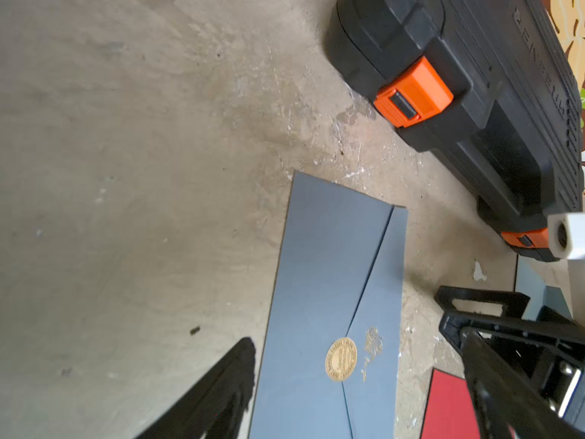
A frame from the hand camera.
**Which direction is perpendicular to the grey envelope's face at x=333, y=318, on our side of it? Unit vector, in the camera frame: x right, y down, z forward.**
x=0.38, y=-0.10, z=-0.92

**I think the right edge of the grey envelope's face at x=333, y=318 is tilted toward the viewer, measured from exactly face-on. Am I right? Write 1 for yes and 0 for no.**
0

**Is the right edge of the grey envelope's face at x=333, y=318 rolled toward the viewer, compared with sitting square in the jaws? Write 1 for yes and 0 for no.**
0

